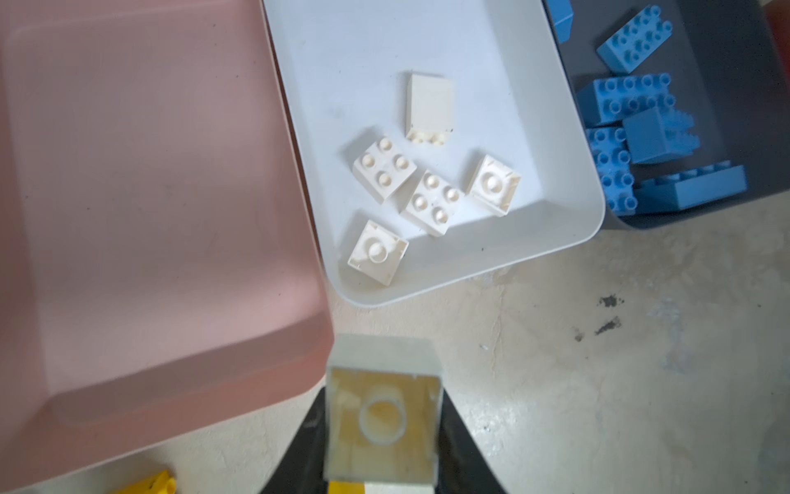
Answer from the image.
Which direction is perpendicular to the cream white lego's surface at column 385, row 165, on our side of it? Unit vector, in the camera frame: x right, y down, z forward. x=0.18, y=-0.08, z=-0.98
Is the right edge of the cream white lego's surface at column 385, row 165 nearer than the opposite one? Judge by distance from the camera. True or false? False
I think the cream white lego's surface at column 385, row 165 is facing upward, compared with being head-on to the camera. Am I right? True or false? True
